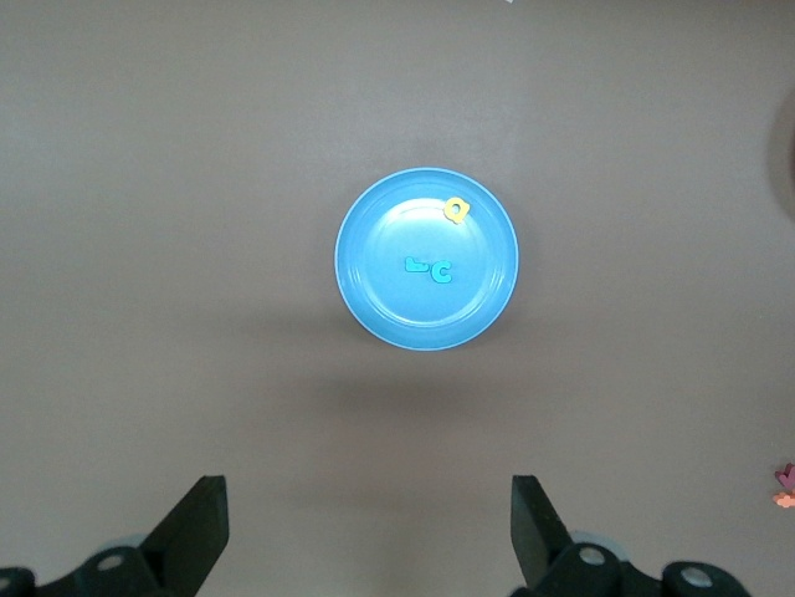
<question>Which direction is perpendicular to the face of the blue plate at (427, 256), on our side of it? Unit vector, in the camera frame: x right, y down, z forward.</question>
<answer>(-0.02, 0.13, -0.99)</answer>
